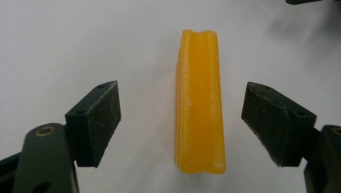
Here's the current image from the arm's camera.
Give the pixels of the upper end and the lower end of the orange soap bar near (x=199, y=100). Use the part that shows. (x=197, y=29) and (x=201, y=173)
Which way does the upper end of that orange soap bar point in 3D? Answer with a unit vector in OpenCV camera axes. (0.03, -0.95, 0.32)
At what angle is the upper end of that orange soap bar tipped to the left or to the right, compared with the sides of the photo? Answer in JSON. {"direction": "left", "degrees": 1}
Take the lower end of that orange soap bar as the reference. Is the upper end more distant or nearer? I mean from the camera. more distant
